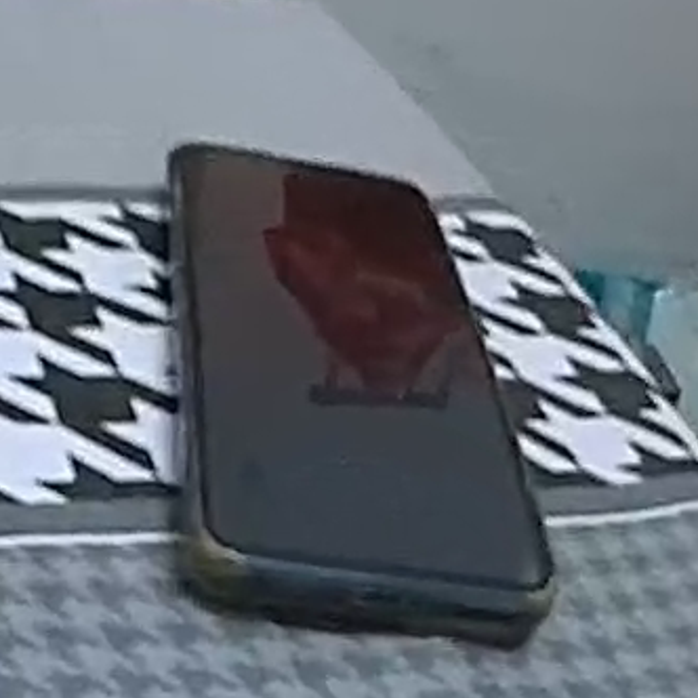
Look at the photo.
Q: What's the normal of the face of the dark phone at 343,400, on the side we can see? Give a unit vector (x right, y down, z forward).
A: x=0.27, y=-0.80, z=-0.54
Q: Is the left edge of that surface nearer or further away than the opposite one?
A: Nearer
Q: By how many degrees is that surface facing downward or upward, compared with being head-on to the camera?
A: Up by 53°
